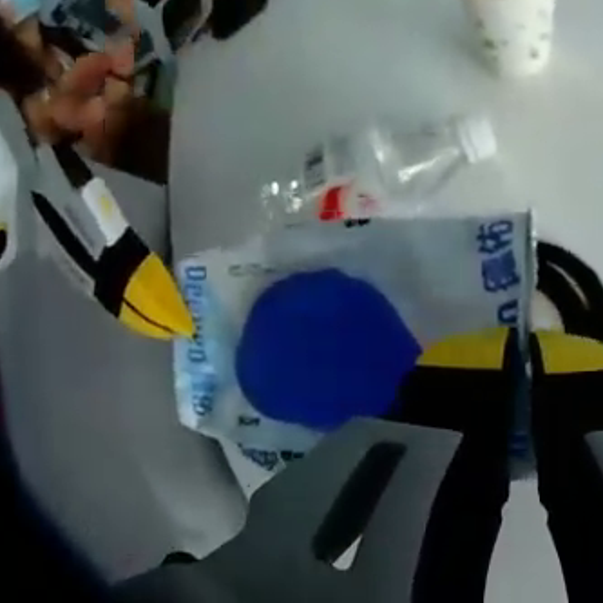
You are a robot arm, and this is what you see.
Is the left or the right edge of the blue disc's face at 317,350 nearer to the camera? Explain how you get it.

Normal (right, down, forward): x=-0.64, y=-0.17, z=-0.75
Result: right

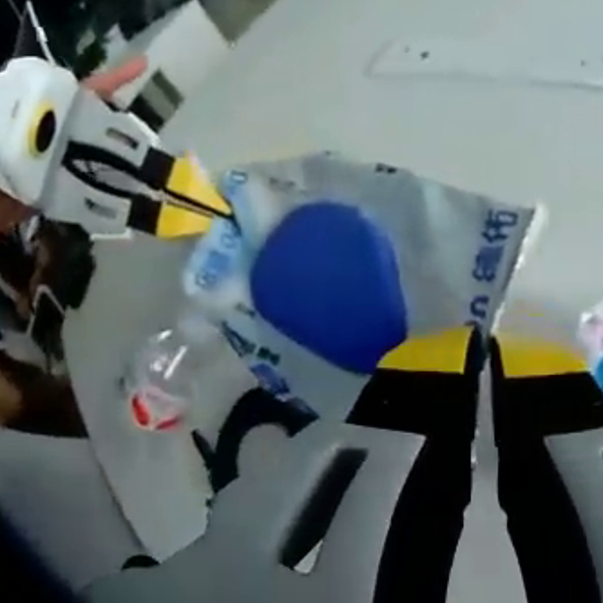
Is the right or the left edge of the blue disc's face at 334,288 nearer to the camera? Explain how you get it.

Normal (right, down, forward): x=-0.75, y=-0.10, z=-0.65
Result: right

